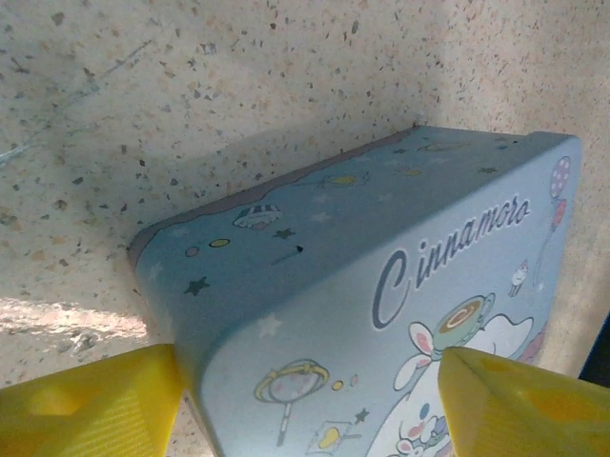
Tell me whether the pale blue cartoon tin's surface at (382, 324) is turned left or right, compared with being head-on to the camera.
right

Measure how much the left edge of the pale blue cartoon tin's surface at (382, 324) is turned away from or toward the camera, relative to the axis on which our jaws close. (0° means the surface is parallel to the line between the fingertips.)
toward by 36°

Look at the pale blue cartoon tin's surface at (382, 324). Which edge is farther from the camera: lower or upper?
lower

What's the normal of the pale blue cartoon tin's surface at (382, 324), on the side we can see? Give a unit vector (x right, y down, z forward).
(0.58, 0.31, -0.76)

